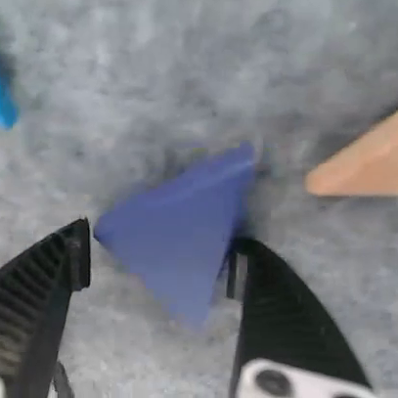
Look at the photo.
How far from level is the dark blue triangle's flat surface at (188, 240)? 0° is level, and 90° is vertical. 1 degree
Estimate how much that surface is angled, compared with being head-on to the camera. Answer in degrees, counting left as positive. 5
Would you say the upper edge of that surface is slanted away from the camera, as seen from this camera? no
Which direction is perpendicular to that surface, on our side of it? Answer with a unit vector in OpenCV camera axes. x=-0.03, y=0.67, z=-0.74
